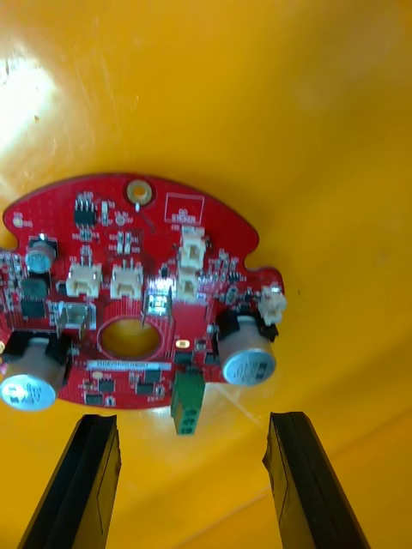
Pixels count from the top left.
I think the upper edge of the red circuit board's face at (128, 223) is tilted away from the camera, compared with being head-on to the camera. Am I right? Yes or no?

no

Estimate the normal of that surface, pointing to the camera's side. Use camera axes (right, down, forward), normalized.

x=0.10, y=0.55, z=-0.83

